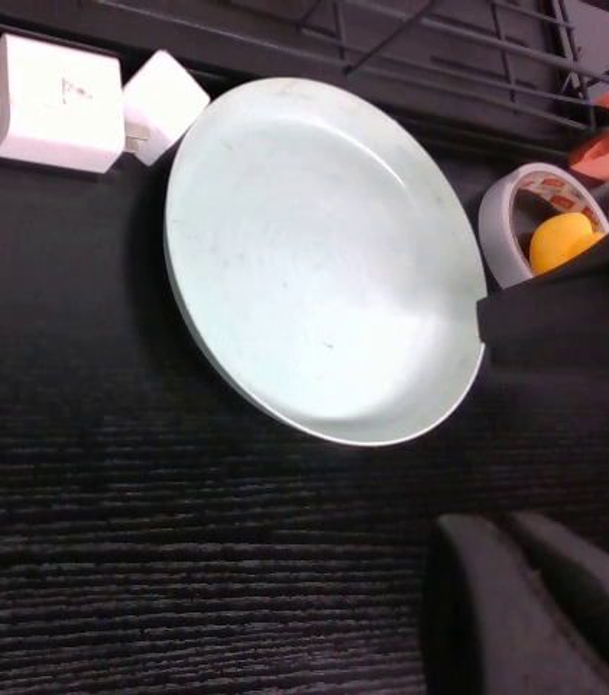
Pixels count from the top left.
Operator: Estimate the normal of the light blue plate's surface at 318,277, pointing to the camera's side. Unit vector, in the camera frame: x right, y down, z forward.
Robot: [0.56, -0.30, -0.77]
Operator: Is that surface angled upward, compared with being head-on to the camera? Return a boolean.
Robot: true
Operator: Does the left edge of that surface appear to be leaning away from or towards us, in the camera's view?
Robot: towards us
